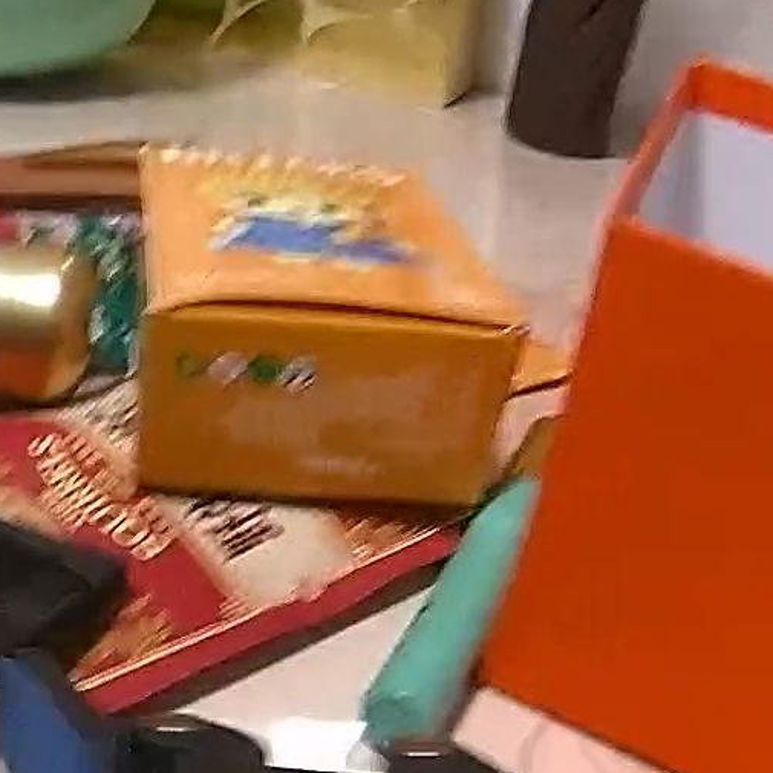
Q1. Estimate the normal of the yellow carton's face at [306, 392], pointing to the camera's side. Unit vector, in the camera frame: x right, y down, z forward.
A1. [0.16, 0.47, -0.87]

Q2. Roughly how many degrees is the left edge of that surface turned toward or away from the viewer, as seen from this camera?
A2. 6 degrees toward.

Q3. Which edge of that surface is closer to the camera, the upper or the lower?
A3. Upper.

